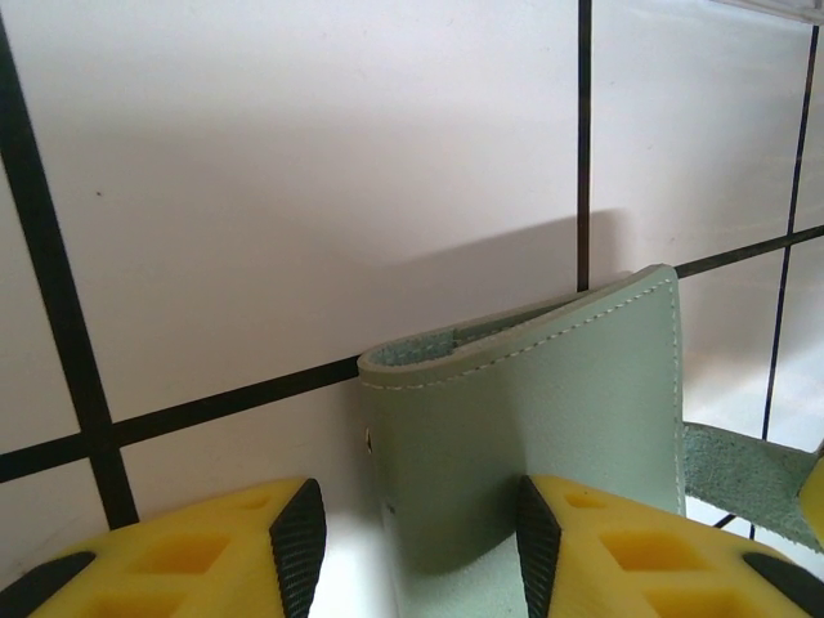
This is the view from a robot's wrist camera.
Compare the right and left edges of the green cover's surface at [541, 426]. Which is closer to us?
left
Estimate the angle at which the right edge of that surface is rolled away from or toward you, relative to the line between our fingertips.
27 deg away
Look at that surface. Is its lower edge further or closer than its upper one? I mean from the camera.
further
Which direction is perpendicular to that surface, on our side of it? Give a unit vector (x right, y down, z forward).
(0.46, 0.17, -0.87)
